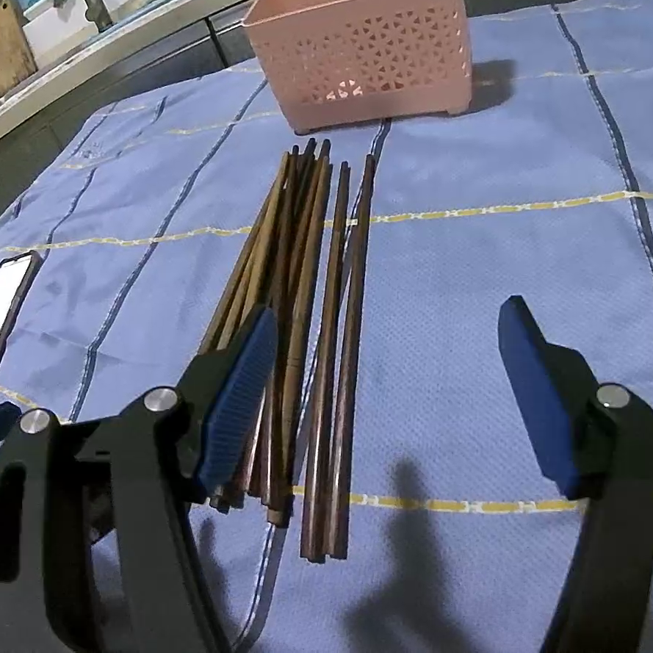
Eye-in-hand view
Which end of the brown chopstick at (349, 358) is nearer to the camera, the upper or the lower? lower
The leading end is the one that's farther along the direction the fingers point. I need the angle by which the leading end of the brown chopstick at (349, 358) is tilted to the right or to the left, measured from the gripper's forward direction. 2° right
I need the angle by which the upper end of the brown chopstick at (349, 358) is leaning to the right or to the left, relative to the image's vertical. 5° right
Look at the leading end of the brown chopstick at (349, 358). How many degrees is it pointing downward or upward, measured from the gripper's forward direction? 28° up
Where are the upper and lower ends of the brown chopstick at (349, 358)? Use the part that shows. (368, 154) and (334, 558)
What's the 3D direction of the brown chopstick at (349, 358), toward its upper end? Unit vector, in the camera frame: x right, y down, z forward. (0.11, -0.85, 0.51)
